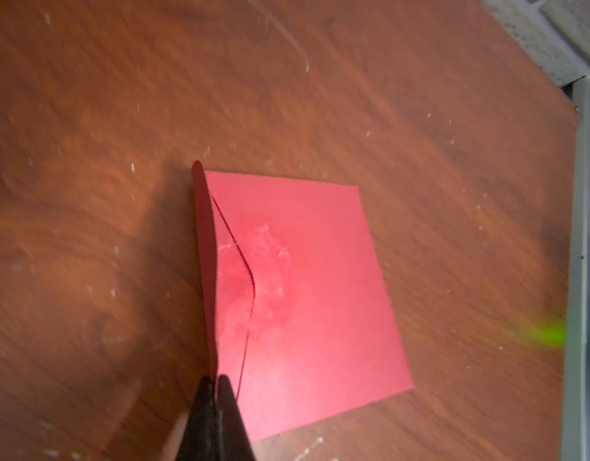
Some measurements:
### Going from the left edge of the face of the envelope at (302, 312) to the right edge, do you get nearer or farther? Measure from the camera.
Farther

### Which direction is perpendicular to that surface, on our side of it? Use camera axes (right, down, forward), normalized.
x=0.62, y=-0.25, z=-0.74

